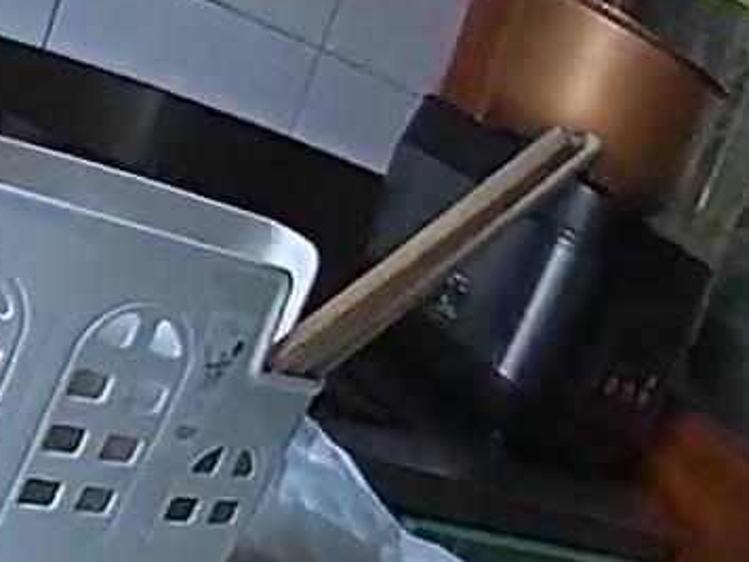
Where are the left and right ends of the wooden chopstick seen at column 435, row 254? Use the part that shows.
column 274, row 377 and column 589, row 129

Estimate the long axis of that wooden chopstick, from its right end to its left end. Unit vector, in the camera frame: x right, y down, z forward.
[-0.77, 0.57, 0.27]

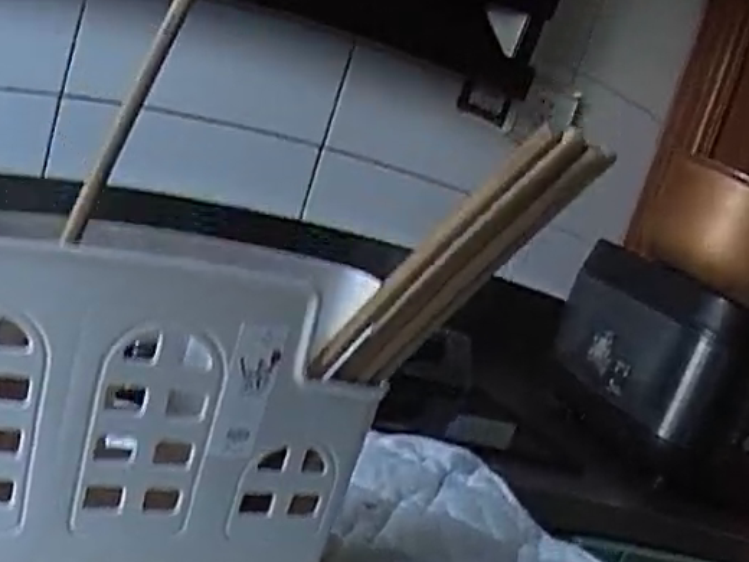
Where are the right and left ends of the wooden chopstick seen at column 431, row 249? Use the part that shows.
column 555, row 131 and column 310, row 375

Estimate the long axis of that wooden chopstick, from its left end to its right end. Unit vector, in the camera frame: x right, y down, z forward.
[0.63, -0.70, -0.35]

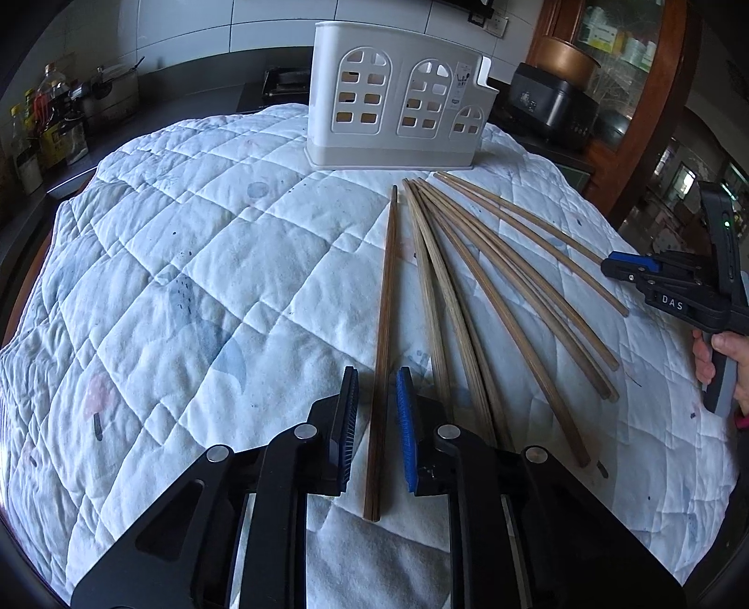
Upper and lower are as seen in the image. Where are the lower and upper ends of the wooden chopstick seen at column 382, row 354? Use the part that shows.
column 369, row 521 and column 394, row 185

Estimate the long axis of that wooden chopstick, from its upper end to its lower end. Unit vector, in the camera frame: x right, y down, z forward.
[-0.08, 0.78, -0.62]

